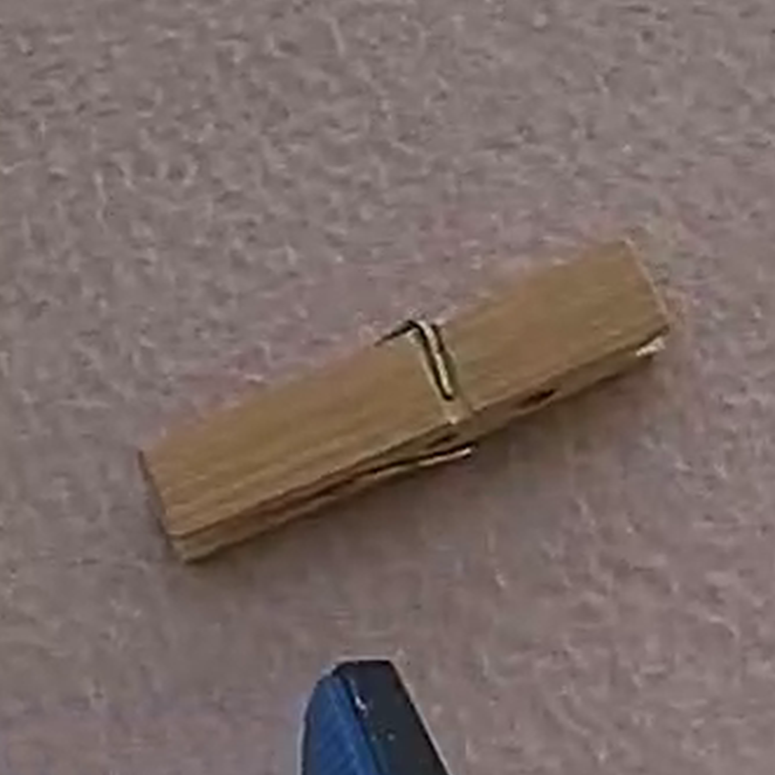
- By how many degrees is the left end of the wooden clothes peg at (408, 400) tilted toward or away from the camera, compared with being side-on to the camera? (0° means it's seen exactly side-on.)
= toward the camera by 2°
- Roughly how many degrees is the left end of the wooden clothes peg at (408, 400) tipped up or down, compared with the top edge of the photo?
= down by 24°
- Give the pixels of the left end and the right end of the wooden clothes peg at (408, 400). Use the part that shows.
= (156, 507) and (657, 288)
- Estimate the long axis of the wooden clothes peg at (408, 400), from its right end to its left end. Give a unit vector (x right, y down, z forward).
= [-0.92, 0.39, -0.02]
